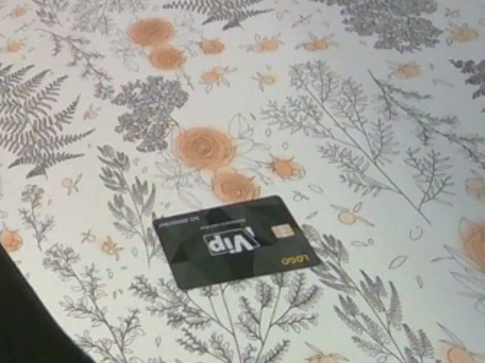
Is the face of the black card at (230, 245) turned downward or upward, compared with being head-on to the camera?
Up.
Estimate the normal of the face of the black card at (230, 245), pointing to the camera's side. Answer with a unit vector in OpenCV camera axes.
[0.03, -0.62, -0.78]
